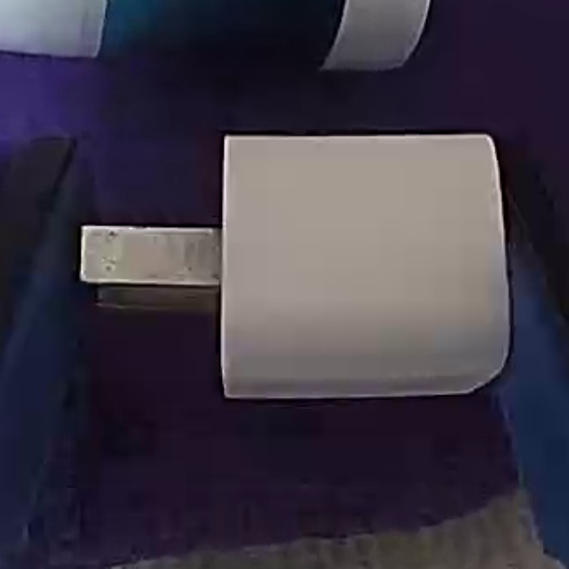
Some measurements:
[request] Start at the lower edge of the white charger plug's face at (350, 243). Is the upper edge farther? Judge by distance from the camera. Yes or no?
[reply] Yes
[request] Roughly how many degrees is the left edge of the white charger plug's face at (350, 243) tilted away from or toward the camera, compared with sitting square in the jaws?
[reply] Toward by 1 deg
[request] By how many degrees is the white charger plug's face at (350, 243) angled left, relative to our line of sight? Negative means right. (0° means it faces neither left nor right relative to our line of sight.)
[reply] -6
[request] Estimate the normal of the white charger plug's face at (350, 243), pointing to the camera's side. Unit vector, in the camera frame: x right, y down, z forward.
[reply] [0.04, -0.21, -0.98]
